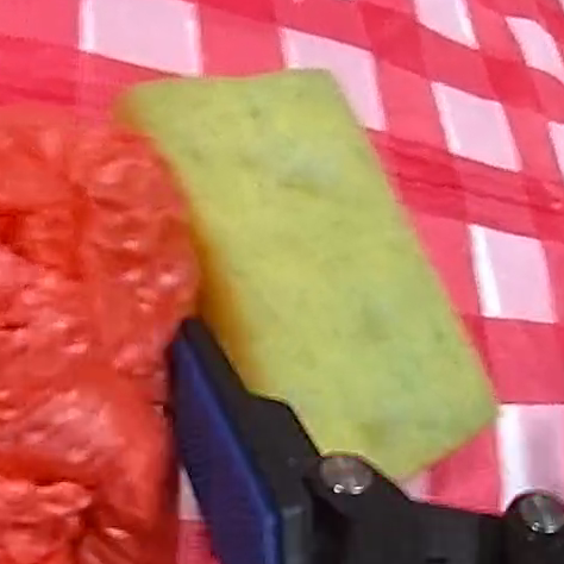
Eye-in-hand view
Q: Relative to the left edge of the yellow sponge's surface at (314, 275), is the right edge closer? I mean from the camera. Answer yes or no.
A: no
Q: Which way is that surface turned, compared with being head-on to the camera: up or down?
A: up
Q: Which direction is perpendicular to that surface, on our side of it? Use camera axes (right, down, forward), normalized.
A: [0.53, -0.36, -0.77]
